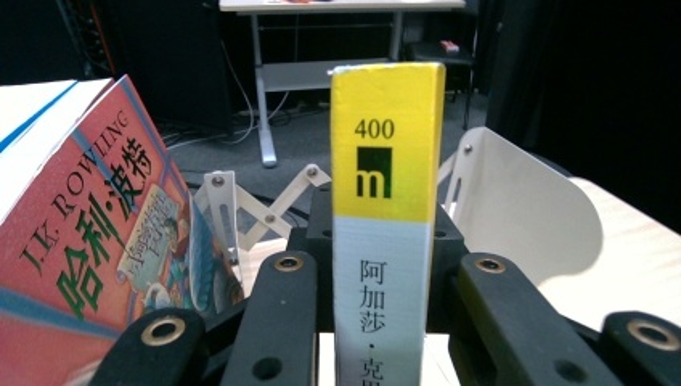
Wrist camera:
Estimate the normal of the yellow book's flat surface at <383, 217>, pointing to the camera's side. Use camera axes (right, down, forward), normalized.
[-0.16, 0.27, -0.95]
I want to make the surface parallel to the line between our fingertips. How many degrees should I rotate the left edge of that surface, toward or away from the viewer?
Turn it 9° toward the viewer
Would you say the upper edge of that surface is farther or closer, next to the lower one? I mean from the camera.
Closer
